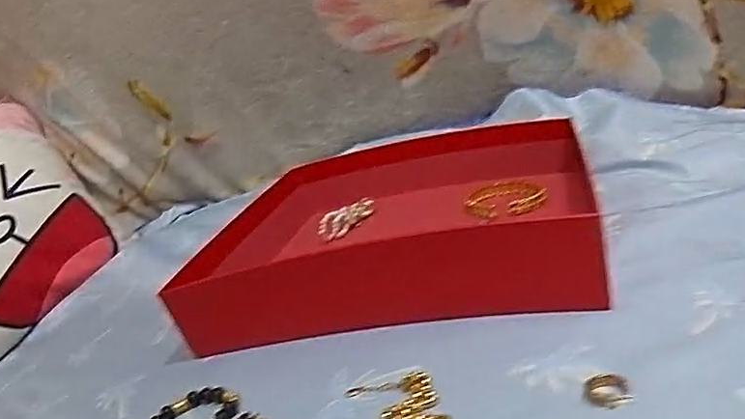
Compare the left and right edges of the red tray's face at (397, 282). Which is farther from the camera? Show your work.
Normal (right, down, forward): (-0.23, 0.36, -0.90)
Result: the left edge
